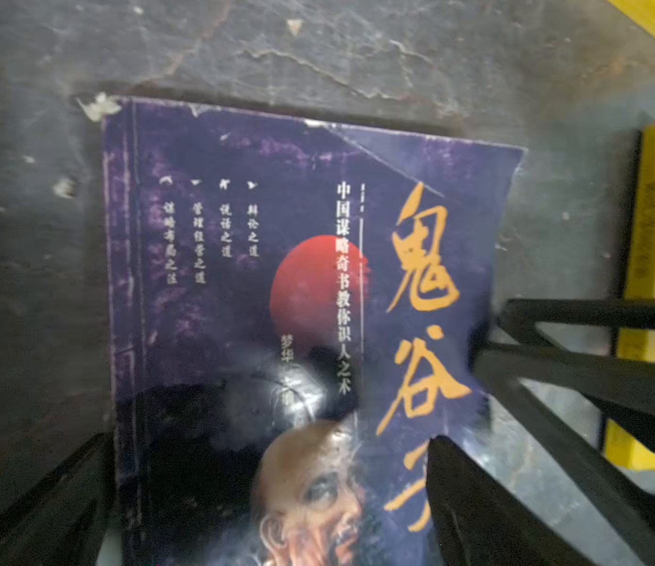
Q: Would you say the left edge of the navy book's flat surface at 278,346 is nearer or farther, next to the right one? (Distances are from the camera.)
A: nearer
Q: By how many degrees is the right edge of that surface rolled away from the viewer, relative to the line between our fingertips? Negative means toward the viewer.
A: 18
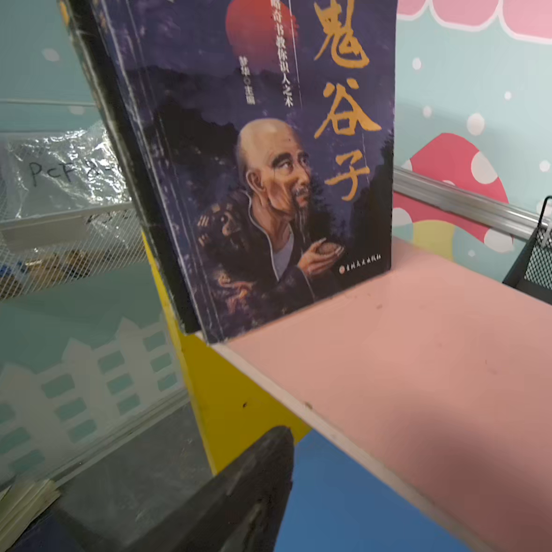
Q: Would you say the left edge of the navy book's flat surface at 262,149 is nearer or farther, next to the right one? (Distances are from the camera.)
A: nearer
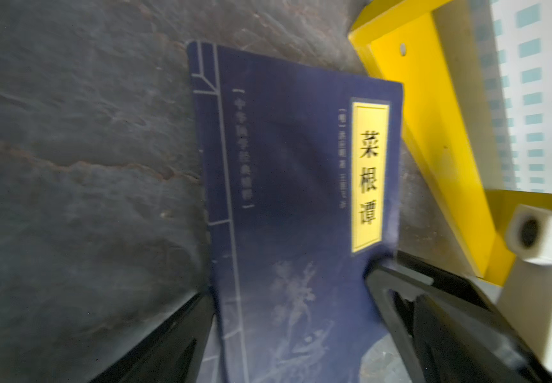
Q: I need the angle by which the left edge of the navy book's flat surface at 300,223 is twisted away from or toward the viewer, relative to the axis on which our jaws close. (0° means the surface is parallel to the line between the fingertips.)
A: toward by 35 deg
